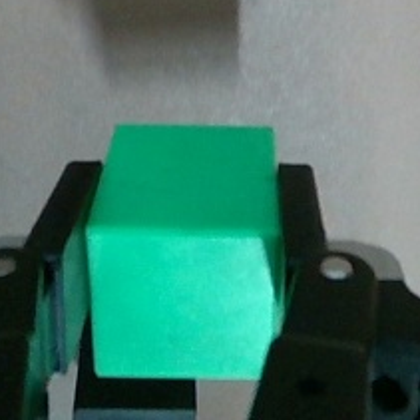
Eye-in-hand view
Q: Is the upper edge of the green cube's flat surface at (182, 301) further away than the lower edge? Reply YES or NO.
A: NO
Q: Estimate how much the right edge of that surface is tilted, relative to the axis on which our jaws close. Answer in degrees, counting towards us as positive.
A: 1
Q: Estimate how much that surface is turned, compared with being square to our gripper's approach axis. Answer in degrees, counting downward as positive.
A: 10
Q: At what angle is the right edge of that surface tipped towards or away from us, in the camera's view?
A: Towards by 5 degrees
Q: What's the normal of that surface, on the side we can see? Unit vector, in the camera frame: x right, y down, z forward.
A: x=-0.04, y=0.55, z=-0.83
